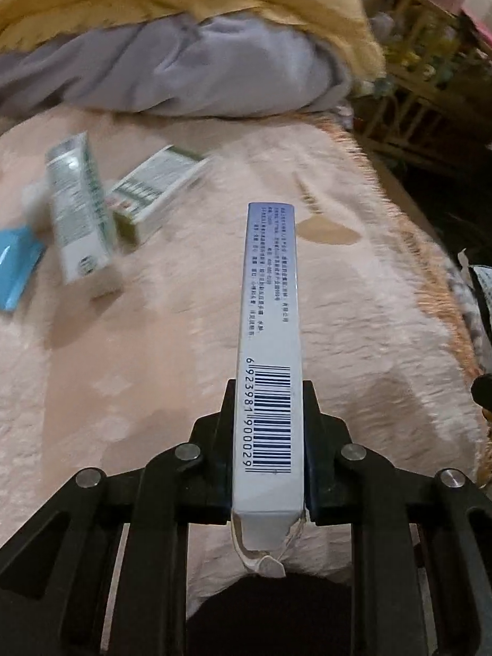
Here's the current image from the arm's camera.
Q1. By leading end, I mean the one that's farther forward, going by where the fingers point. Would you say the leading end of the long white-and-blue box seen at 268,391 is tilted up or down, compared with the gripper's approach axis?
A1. Up.

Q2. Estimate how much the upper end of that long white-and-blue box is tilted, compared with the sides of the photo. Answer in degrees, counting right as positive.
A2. 1

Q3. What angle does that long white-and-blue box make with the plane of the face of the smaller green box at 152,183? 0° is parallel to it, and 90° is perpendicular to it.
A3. 2°.

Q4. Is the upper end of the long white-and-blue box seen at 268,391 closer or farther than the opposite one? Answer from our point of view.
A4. Farther.

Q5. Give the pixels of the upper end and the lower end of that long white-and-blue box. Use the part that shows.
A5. 271,203 and 264,577

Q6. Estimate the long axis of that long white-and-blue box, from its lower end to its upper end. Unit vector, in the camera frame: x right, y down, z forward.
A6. x=0.05, y=-0.88, z=0.46

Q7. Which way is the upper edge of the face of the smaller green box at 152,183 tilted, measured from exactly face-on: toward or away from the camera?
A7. Away from the camera.

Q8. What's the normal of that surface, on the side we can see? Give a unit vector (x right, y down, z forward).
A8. x=0.16, y=-0.42, z=-0.89

